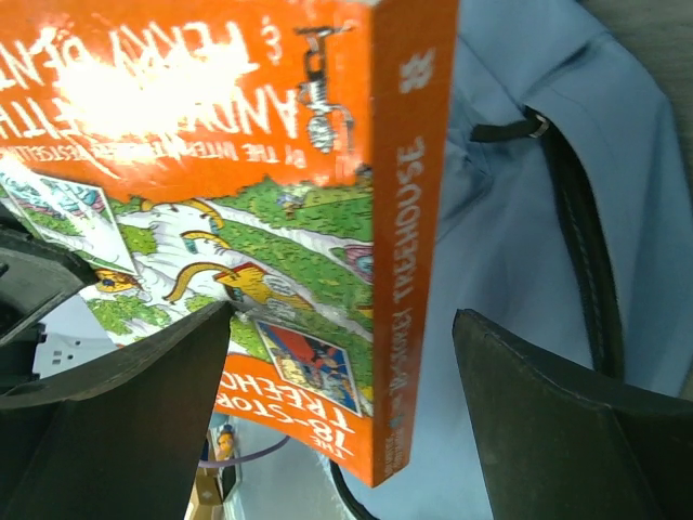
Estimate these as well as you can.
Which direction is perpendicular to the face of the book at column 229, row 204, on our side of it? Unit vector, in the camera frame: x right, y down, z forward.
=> [-0.34, 0.65, -0.68]
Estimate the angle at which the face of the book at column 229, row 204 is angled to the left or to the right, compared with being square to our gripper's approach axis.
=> 20° left
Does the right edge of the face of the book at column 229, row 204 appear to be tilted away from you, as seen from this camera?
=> Nope
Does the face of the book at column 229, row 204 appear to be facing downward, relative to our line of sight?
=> Yep
